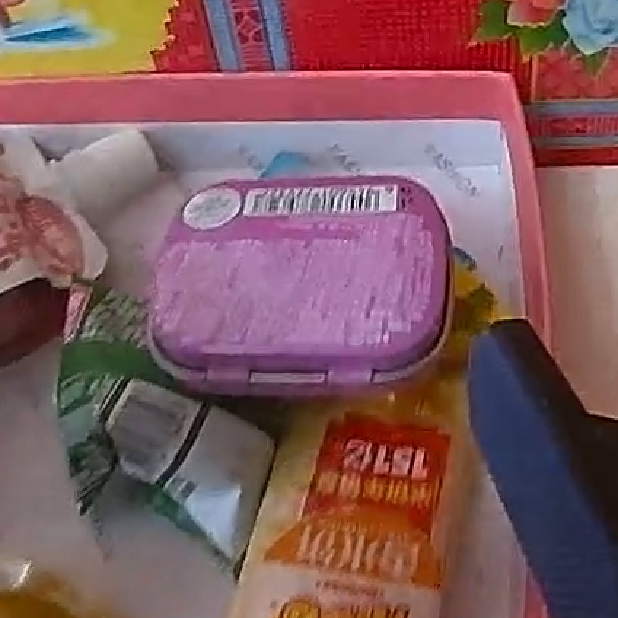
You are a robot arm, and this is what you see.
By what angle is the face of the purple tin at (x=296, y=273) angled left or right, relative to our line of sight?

10° left

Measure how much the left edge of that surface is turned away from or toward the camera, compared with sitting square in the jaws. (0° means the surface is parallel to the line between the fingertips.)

11° away

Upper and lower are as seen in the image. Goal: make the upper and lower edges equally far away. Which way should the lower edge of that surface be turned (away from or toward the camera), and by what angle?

turn it 38° away from the camera

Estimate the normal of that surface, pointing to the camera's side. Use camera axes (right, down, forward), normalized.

x=-0.12, y=-0.58, z=-0.80

